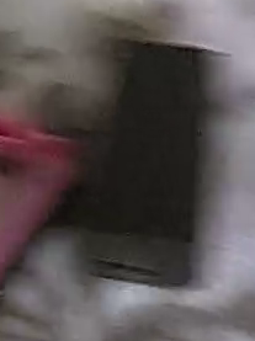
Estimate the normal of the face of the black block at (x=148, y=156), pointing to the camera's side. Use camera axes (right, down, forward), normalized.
x=-0.04, y=-0.40, z=-0.92

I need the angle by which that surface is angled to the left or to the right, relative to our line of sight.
1 deg to the left.

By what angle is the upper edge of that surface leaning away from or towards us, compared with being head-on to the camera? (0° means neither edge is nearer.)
25 deg away from us.

